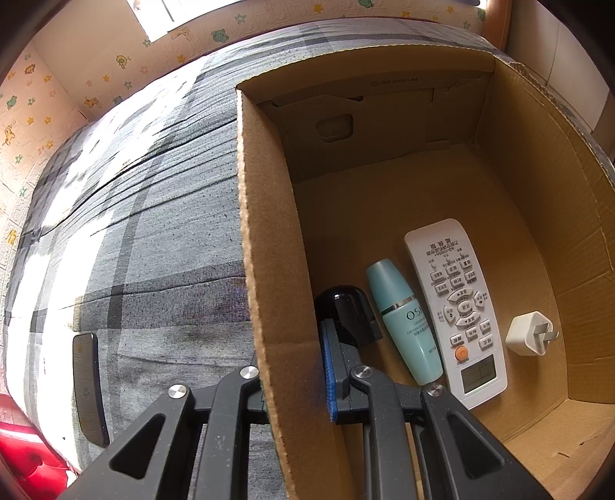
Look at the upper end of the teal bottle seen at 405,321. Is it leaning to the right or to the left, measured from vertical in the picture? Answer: Left
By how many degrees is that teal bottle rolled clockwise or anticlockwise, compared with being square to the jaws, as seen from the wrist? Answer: 26° anticlockwise
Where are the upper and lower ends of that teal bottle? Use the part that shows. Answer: 376,262 and 431,382
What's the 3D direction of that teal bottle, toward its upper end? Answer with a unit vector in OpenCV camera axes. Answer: [-0.36, -0.83, 0.43]
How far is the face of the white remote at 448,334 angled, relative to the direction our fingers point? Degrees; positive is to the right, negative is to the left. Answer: -15
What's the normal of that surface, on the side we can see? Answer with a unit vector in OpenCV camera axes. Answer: [-0.20, -0.28, -0.94]
